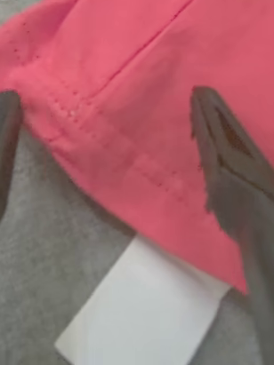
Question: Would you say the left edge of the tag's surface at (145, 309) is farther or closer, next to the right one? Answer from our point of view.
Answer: Closer.

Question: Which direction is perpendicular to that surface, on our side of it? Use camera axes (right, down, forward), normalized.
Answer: [0.24, -0.27, -0.93]

